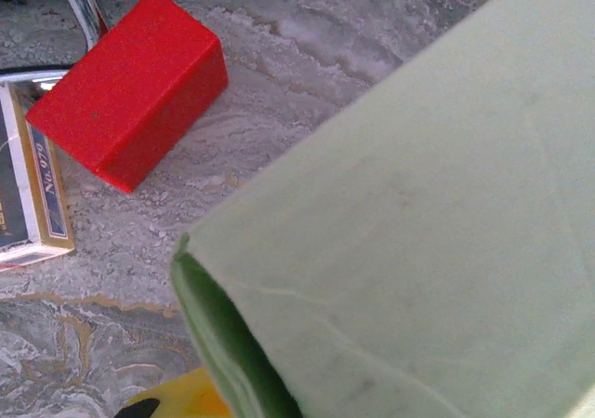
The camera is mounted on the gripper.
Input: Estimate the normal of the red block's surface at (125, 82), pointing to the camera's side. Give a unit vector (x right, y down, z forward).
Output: (0.09, -0.17, -0.98)
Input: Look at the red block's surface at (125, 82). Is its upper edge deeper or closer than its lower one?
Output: Deeper.
